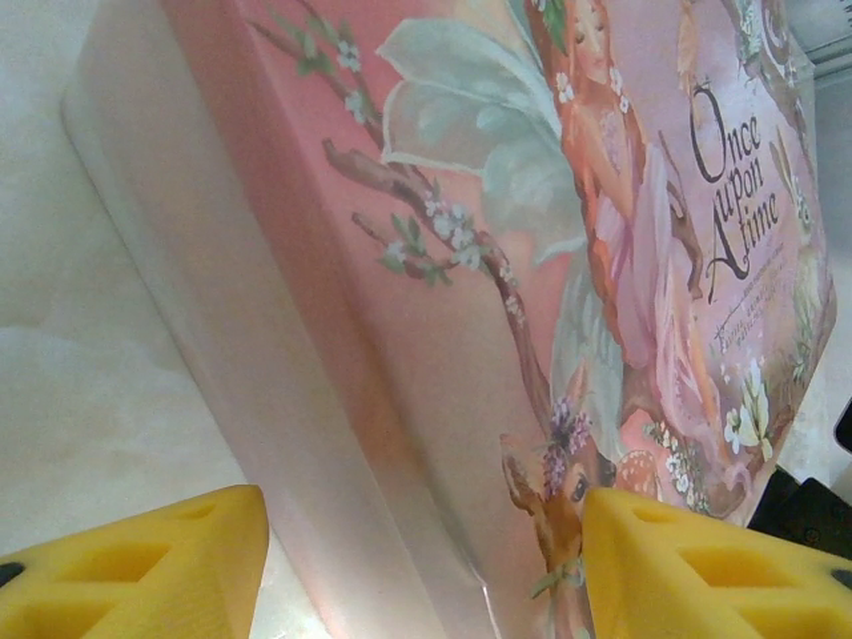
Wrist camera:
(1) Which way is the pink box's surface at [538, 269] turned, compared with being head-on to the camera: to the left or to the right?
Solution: Right.
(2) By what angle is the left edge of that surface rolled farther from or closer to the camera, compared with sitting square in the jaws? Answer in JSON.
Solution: {"direction": "closer", "degrees": 41}
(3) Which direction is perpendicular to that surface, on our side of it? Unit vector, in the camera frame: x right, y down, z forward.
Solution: x=0.66, y=-0.05, z=-0.75
